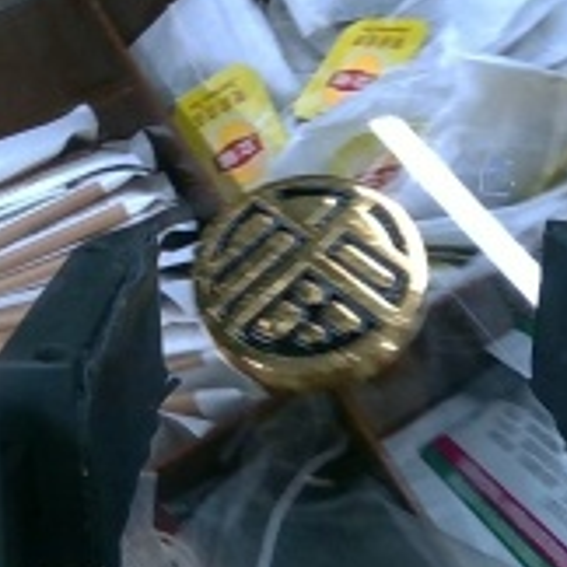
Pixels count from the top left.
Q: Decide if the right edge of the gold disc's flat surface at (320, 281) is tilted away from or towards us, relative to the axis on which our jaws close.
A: Towards us
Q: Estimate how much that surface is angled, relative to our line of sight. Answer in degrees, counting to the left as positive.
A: 7
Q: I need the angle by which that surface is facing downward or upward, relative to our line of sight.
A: 31° upward
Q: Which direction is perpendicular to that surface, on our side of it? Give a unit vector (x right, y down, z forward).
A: [-0.15, -0.50, -0.85]
